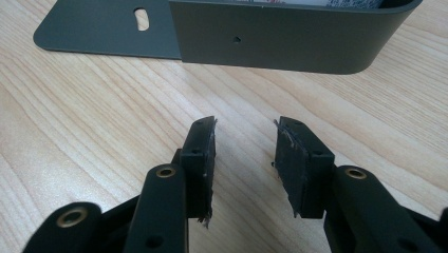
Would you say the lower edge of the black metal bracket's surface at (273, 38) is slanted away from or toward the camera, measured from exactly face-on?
Away.
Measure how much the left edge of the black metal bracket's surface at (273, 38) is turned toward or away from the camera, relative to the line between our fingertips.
5° away.
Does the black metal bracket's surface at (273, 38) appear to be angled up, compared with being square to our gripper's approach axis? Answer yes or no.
No.
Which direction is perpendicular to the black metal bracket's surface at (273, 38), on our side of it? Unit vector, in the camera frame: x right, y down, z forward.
[-0.09, 0.88, -0.47]
